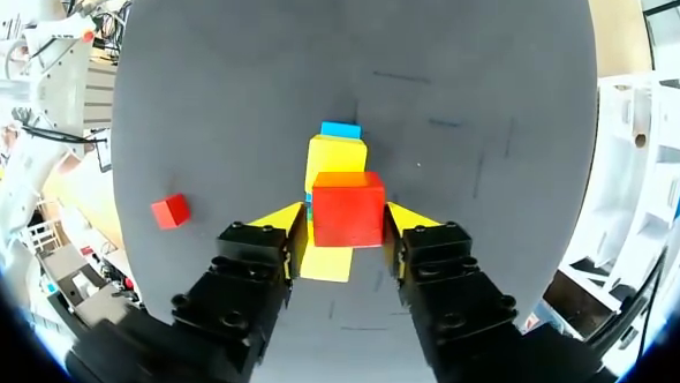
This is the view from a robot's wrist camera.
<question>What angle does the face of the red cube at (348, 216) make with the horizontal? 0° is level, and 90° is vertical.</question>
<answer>2 deg</answer>
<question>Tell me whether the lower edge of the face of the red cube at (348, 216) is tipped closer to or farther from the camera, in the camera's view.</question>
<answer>farther</answer>
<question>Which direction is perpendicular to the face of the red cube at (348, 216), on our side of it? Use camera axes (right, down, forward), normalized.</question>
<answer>[-0.02, 0.29, -0.96]</answer>
